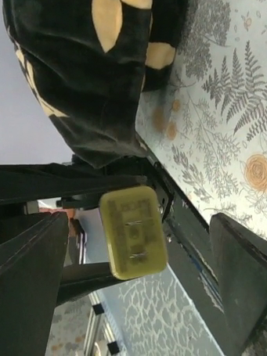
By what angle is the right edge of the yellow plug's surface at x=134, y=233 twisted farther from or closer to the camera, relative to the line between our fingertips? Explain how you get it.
Normal (right, down, forward): (0.05, -0.01, -1.00)
Line between the fingertips: (1.00, -0.01, -0.03)
Result: 5 degrees farther
